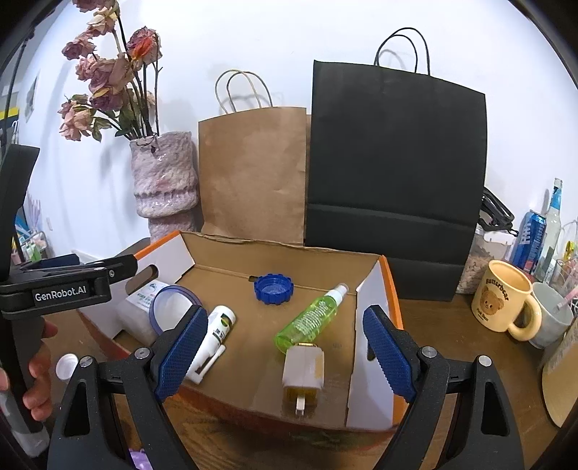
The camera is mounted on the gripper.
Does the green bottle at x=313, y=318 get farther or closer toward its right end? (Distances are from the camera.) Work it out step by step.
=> Ends: right x=347, y=286; left x=278, y=348
Axis, left to right (right, down, forward): x=0.64, y=-0.26, z=0.72
Result: farther
